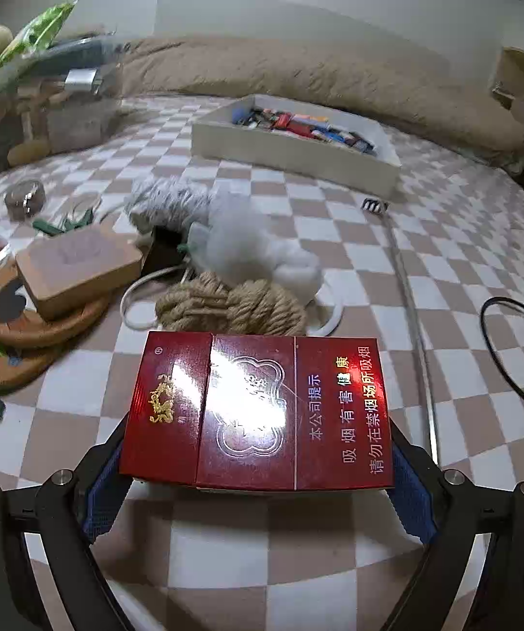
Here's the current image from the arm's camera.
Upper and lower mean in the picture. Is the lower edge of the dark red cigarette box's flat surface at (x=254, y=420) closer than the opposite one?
yes
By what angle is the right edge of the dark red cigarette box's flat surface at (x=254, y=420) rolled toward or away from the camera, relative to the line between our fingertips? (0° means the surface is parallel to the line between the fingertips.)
1 degree toward the camera
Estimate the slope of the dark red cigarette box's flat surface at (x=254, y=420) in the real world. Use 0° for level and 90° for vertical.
9 degrees
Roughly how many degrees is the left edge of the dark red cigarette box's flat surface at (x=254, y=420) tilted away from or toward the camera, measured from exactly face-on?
1 degree away from the camera
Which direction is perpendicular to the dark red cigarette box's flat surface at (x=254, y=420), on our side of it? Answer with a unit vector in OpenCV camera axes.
[0.00, -0.60, -0.80]
